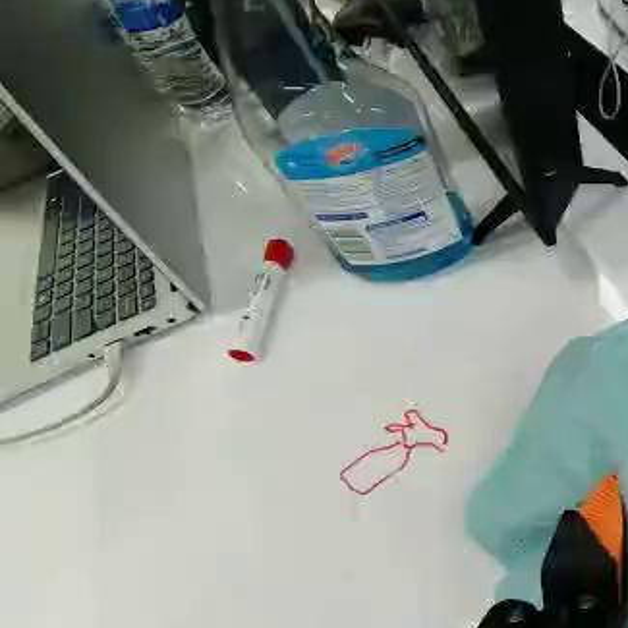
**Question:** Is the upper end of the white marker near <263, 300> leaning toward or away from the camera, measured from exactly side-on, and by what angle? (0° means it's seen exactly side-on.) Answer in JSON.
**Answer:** {"direction": "away", "degrees": 37}

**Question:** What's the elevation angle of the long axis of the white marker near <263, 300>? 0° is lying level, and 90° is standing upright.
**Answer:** 1 degree

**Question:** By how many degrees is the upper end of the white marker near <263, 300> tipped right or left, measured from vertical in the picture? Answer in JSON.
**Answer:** {"direction": "right", "degrees": 20}

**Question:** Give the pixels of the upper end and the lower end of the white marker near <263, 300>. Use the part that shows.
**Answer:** <285, 240> and <241, 361>

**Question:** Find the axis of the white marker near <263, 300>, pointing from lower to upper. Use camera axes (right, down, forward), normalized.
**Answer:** [0.23, -0.76, 0.60]

